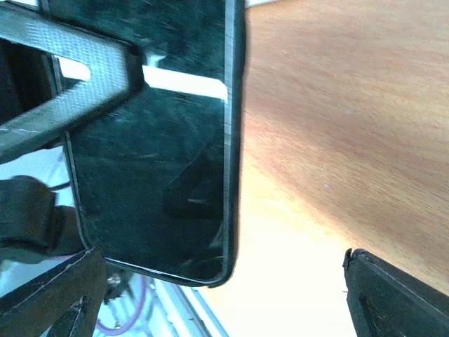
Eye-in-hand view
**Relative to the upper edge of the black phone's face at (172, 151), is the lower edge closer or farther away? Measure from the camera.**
Farther away.

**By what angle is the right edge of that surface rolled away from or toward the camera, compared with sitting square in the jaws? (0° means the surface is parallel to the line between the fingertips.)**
Toward the camera by 18 degrees.

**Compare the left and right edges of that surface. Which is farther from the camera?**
The left edge.

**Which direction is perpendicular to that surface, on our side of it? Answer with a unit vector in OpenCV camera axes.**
x=-0.31, y=0.30, z=-0.91

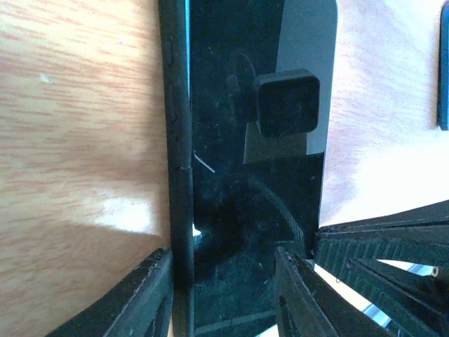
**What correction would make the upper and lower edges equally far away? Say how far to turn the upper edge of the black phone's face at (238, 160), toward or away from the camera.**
Turn it away from the camera by 10 degrees.

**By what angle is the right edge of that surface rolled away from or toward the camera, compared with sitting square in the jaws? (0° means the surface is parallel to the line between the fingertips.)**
Away from the camera by 38 degrees.

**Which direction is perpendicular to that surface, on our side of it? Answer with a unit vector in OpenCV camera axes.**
x=0.61, y=0.16, z=-0.78

